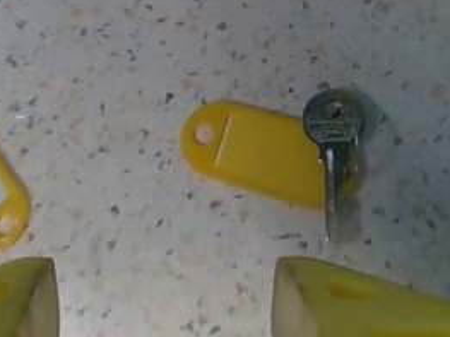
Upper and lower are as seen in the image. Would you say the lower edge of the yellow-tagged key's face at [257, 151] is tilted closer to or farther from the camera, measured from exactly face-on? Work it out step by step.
Normal (right, down, forward): [-0.22, -0.18, -0.96]
Result: Closer.
